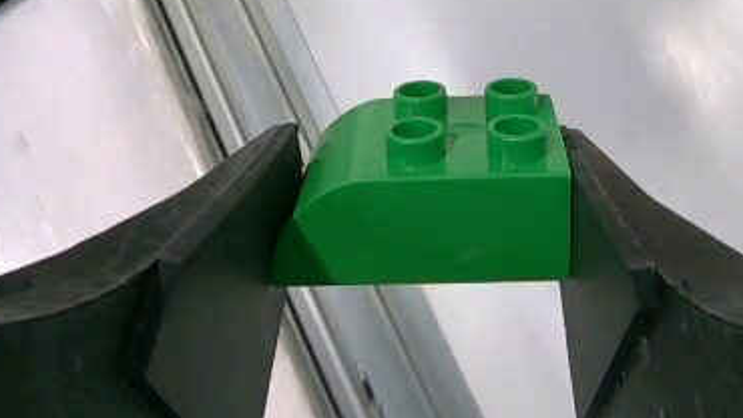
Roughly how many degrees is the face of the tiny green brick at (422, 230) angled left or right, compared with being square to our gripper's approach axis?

1 degree left

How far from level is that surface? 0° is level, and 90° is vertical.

29 degrees

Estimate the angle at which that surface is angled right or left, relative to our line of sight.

4 degrees left

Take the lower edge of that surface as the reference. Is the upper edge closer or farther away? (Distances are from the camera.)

Closer

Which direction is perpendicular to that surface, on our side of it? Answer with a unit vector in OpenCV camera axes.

[-0.11, 0.46, -0.88]

